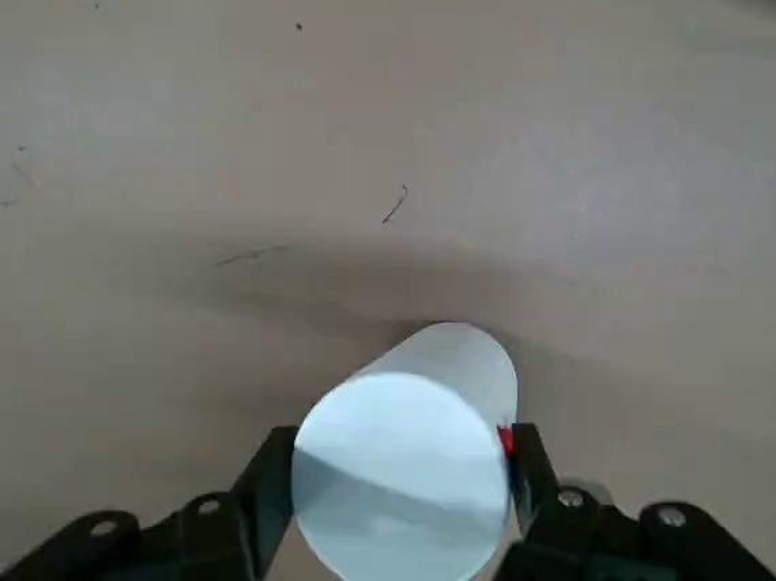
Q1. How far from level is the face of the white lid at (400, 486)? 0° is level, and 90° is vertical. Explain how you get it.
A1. Normal (right, down, forward): (-0.19, 0.10, -0.98)
Up: (-0.17, 0.10, -0.98)
Result: 1 degree.

